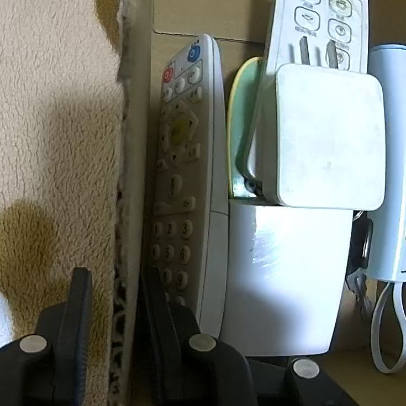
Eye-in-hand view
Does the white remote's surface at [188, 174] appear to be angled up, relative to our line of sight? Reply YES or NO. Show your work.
Normal (right, down, forward): (-0.69, -0.13, -0.71)
Result: YES
